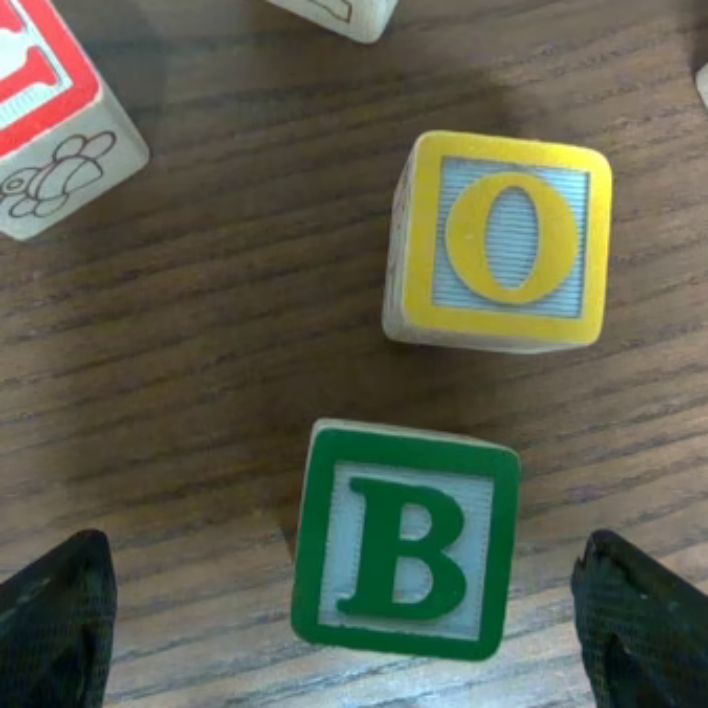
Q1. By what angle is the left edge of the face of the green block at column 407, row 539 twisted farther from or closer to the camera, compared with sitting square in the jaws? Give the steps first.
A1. Normal (right, down, forward): x=0.06, y=-0.03, z=-1.00
Line between the fingertips: x=1.00, y=0.01, z=0.02
Result: 2 degrees closer to the camera

